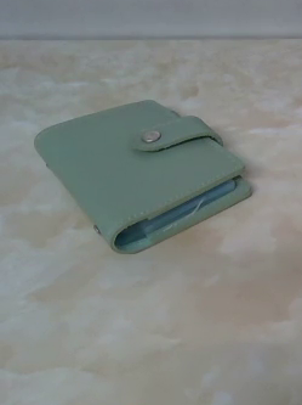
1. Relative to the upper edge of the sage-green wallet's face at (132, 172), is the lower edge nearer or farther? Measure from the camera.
nearer
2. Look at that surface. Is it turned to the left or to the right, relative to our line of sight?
to the left
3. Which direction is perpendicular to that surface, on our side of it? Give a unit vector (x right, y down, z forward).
[-0.29, -0.74, -0.60]
